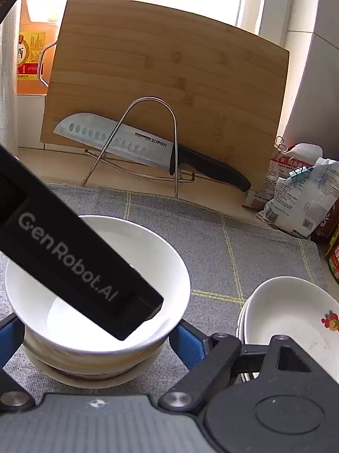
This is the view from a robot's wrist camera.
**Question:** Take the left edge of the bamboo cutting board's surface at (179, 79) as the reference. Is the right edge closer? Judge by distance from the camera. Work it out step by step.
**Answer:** Normal (right, down, forward): [0.11, 0.33, -0.94]
Result: no

